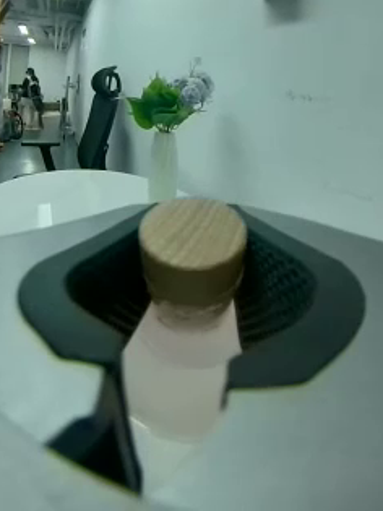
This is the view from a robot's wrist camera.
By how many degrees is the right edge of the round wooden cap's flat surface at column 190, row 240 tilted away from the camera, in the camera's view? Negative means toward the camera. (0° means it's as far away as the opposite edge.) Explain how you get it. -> Normal (right, down, forward): (0.03, -0.52, -0.86)
Result: 2
